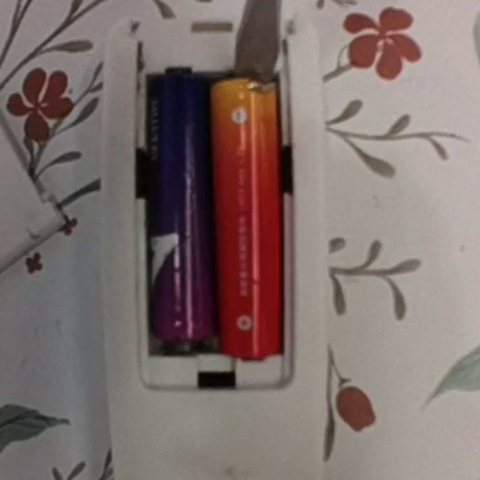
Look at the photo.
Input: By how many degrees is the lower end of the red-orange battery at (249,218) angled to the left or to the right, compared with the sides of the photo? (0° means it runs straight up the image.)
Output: 3° right.
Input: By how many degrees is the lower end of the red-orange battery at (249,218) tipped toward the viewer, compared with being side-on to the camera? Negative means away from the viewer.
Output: 5
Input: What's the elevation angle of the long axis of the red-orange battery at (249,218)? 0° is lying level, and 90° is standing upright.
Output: 1°.
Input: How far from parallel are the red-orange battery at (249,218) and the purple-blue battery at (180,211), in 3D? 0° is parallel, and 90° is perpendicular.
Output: 2°.
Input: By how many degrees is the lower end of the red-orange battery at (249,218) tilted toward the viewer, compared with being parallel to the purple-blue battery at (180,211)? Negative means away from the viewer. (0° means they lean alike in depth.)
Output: -2
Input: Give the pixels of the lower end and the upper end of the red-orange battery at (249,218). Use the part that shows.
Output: (254,358) and (241,78)
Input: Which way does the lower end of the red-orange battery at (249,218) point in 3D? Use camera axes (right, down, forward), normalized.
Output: x=0.04, y=1.00, z=-0.04
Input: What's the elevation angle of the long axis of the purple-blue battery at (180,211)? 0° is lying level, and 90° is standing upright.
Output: 2°.
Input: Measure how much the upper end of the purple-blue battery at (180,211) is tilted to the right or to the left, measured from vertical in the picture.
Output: 0°.
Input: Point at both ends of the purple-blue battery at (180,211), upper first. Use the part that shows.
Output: (180,70) and (182,351)
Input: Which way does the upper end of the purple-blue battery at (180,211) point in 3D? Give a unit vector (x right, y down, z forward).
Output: x=-0.01, y=-1.00, z=0.07
